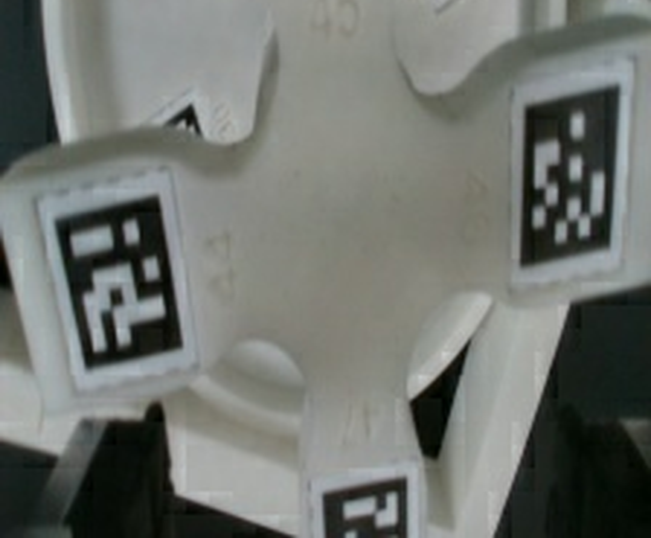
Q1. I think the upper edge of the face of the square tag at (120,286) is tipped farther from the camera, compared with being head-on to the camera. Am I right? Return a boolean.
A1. false

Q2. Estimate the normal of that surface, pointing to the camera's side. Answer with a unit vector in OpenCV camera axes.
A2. [0.07, 0.42, -0.90]

